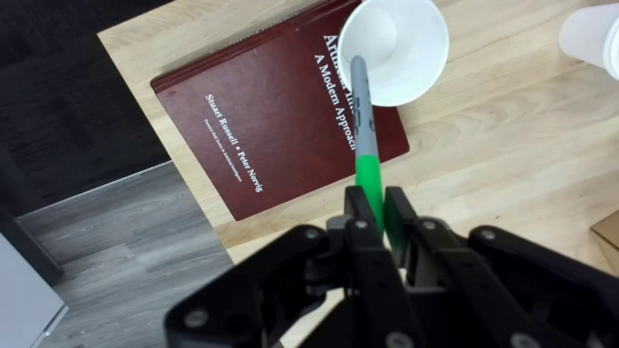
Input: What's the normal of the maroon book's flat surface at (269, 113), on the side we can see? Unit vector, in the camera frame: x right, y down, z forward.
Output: [0.06, 0.44, -0.90]
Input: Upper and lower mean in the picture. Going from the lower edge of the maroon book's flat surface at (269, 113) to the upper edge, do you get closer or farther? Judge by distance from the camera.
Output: closer
